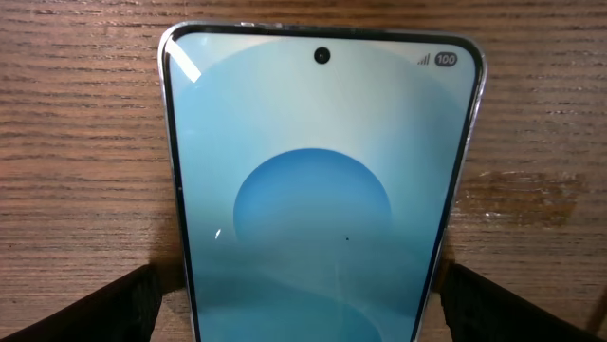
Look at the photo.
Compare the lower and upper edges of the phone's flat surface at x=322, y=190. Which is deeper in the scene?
lower
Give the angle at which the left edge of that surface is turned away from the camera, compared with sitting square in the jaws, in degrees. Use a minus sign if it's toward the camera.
-1
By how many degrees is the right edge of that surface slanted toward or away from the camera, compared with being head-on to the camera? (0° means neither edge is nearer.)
away by 4°
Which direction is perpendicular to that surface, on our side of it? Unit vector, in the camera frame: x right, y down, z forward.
[0.01, 0.37, -0.93]
